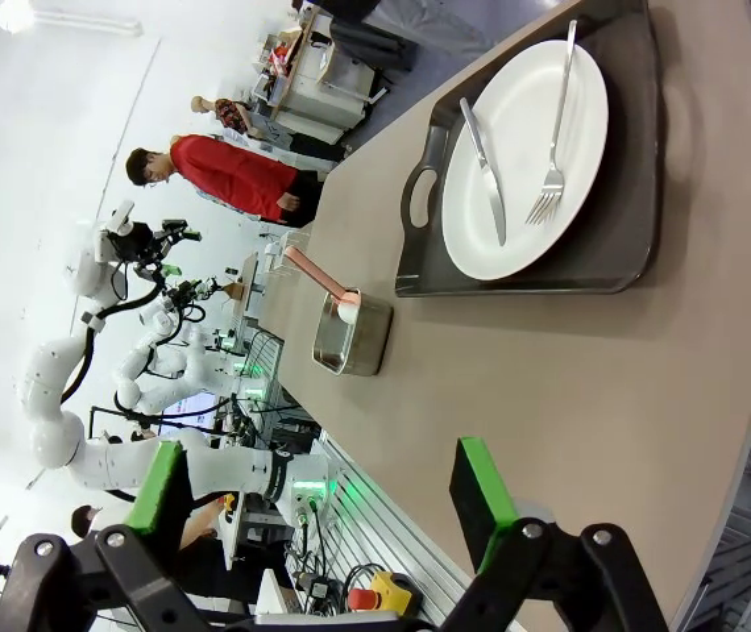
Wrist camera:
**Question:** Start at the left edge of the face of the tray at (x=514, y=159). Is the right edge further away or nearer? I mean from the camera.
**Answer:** nearer

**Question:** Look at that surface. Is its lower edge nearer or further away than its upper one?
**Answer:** nearer

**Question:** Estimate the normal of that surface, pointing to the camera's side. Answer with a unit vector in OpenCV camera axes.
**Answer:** (-0.87, -0.22, -0.45)

